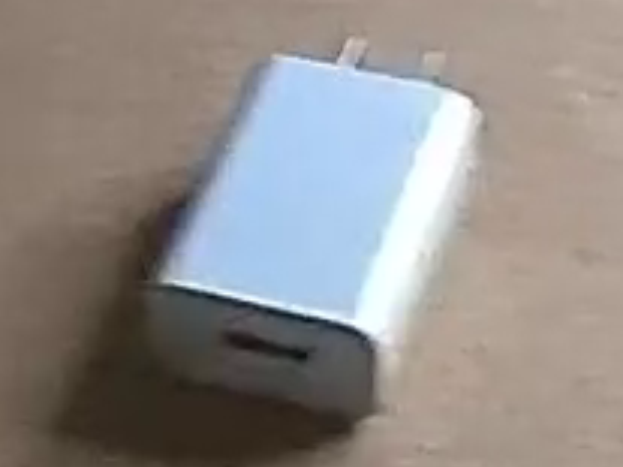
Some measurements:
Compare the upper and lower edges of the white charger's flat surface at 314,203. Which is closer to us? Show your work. Normal (right, down, forward): x=-0.04, y=-0.63, z=-0.77
Result: The lower edge.
